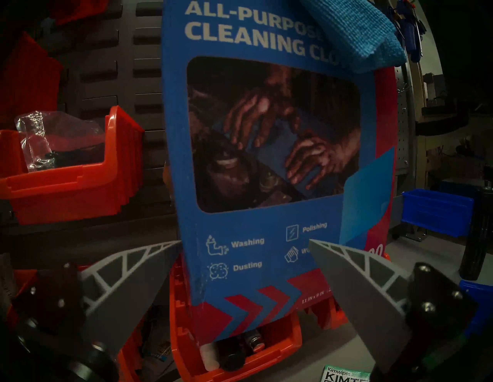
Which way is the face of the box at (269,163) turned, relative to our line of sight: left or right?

right

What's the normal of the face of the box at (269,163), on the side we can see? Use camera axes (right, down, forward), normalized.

[0.38, 0.18, -0.91]

